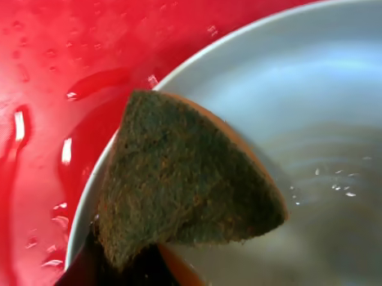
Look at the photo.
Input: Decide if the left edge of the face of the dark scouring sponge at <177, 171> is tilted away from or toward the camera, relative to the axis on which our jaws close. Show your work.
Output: Normal (right, down, forward): [0.46, -0.10, -0.88]
Line between the fingertips: [0.97, 0.01, 0.26]
Result: Toward.
